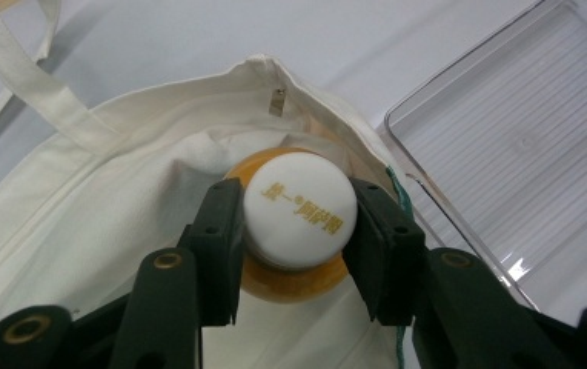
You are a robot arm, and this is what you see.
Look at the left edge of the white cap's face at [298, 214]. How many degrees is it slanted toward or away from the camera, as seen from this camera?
5 degrees toward
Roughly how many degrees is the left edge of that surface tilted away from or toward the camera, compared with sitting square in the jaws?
2 degrees away
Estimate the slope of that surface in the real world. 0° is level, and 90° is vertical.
4 degrees
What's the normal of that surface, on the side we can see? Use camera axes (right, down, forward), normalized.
x=0.07, y=-0.15, z=-0.99
